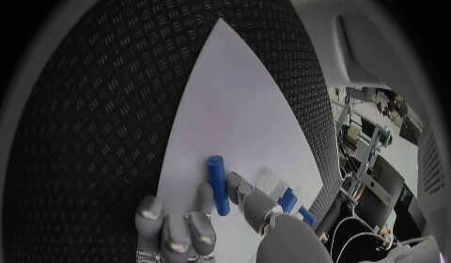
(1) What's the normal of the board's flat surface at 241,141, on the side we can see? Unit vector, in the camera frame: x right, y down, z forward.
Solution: x=0.48, y=0.19, z=-0.86
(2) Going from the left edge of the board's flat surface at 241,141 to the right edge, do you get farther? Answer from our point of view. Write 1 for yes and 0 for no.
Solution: 1
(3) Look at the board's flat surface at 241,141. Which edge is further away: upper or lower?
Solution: Lower
